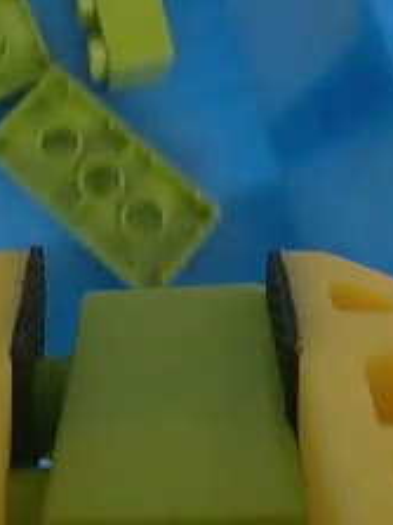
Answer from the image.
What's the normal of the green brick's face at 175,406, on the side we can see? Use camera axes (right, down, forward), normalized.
x=0.03, y=-0.73, z=-0.68

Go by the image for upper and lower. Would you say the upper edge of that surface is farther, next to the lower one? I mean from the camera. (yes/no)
Yes

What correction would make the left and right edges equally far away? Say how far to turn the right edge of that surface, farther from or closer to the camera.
Turn it 1° closer to the camera

